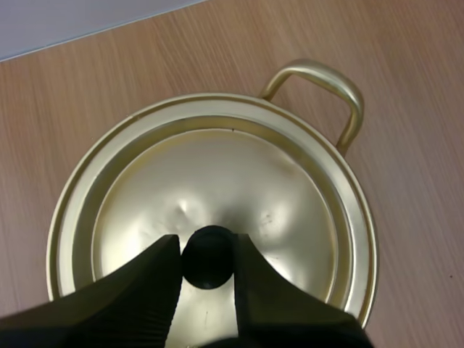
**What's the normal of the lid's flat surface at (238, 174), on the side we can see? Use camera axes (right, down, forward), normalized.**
[-0.07, -0.08, -0.99]

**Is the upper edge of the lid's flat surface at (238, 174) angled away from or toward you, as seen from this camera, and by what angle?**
away by 5°

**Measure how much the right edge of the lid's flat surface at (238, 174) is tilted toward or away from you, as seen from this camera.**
toward by 3°

